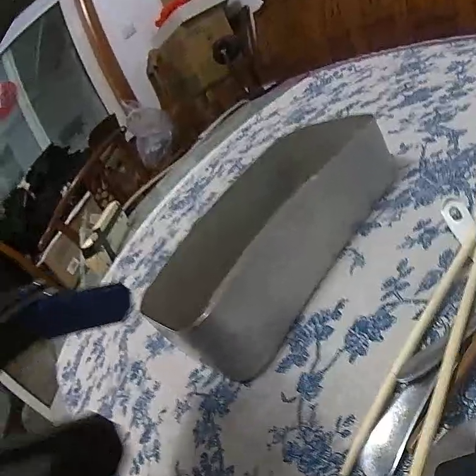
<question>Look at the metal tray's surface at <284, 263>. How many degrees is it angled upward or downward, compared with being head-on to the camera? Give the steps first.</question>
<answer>Normal (right, down, forward): x=0.50, y=0.02, z=-0.87
Result: 5° downward</answer>
